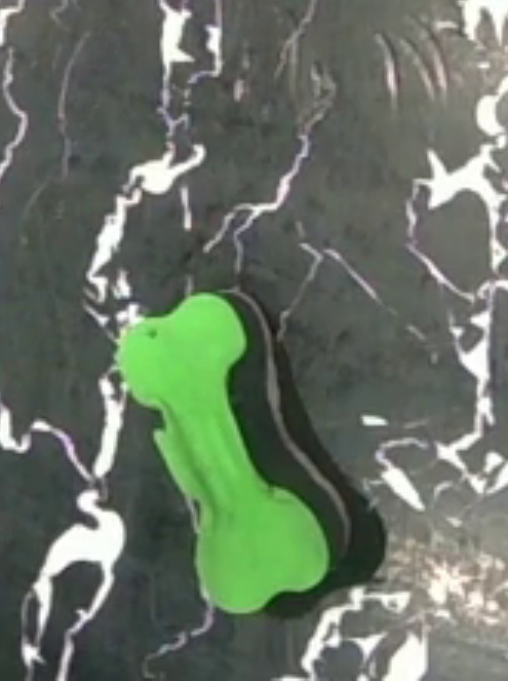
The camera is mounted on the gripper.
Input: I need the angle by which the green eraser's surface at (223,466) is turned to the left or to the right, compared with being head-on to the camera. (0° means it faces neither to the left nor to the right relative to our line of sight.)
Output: 22° left
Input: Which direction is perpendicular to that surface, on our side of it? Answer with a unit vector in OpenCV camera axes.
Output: x=-0.34, y=0.06, z=-0.94
